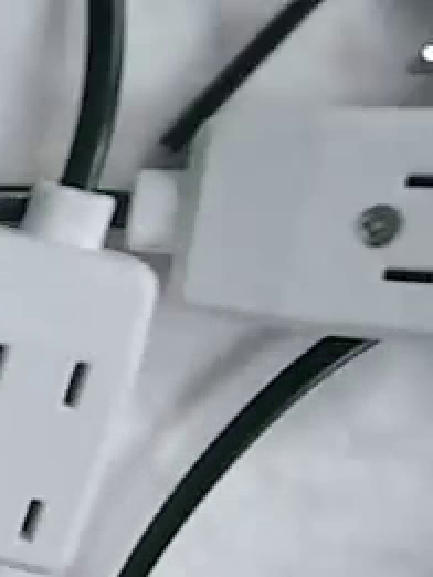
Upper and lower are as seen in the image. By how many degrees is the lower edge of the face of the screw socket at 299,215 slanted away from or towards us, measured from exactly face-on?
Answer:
towards us by 3 degrees
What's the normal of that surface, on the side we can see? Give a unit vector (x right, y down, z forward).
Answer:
x=-0.04, y=0.00, z=-1.00
